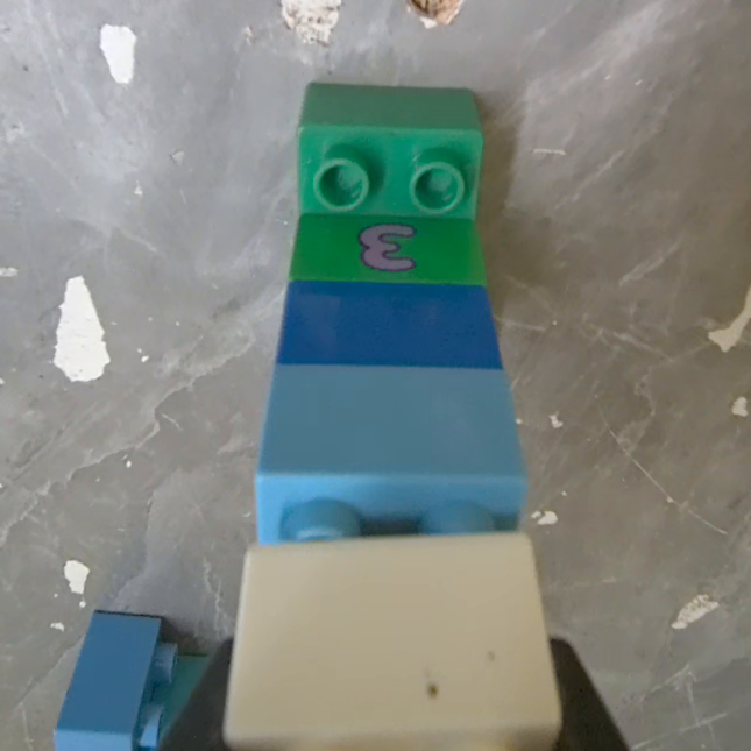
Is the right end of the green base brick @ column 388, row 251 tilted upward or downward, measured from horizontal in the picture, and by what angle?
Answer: downward by 4°
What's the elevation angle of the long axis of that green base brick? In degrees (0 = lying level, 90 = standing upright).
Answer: 2°
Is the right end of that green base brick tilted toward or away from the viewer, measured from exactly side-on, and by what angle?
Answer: 0°
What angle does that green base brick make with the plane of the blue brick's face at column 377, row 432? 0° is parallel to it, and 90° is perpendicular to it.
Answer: 0°
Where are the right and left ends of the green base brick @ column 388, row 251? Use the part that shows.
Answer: column 486, row 257 and column 290, row 244
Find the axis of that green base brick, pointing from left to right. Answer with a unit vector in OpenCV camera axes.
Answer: x=1.00, y=0.06, z=-0.01
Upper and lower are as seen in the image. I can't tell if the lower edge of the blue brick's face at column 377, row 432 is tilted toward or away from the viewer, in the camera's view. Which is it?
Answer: toward the viewer
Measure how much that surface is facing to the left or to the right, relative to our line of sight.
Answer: to the right by 4°
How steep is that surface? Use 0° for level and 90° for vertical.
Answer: 87°
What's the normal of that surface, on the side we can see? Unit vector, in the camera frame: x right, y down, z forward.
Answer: x=0.05, y=-0.73, z=-0.68
